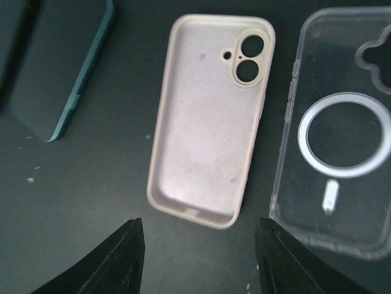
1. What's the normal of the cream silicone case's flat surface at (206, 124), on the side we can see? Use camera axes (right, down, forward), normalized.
(-0.32, 0.09, -0.94)
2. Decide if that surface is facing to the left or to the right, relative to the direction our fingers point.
to the left
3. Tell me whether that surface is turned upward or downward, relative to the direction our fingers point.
upward
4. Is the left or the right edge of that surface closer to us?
the right edge
